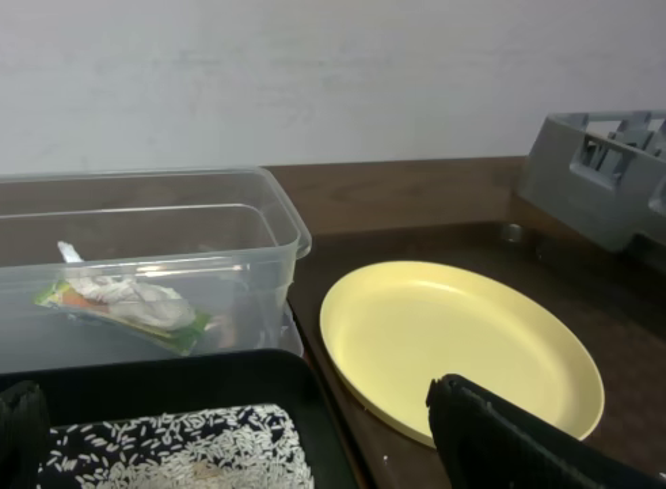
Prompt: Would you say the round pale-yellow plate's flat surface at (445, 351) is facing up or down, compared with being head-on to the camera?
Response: up

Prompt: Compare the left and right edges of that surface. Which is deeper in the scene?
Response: right

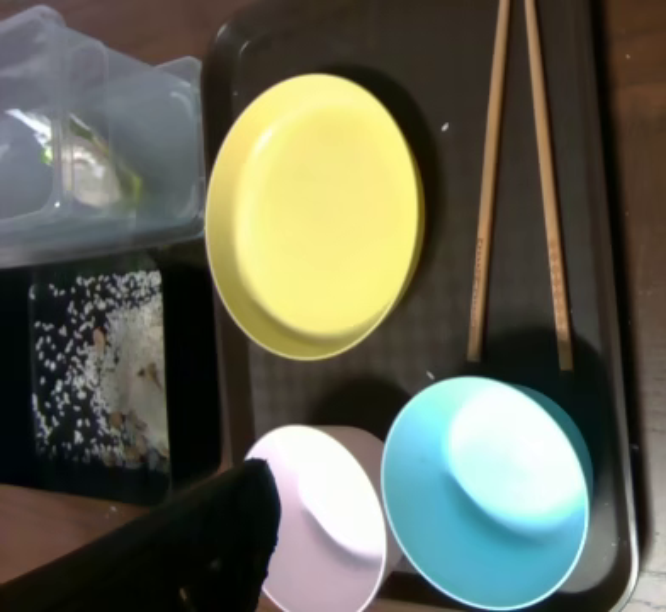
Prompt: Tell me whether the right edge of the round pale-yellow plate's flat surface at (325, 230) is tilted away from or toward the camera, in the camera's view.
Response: toward

